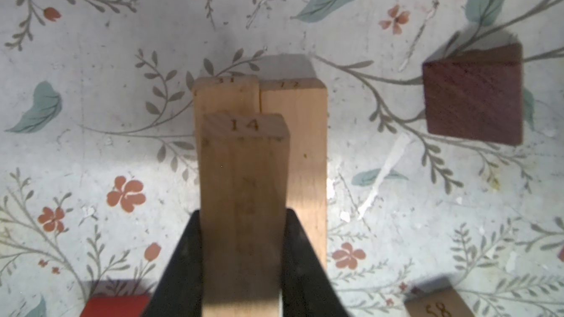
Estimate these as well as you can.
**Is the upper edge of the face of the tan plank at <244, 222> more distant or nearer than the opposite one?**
nearer

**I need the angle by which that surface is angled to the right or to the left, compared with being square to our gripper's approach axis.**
0°

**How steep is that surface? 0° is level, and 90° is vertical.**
3°

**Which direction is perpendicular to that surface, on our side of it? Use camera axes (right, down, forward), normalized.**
[0.13, 0.51, -0.85]

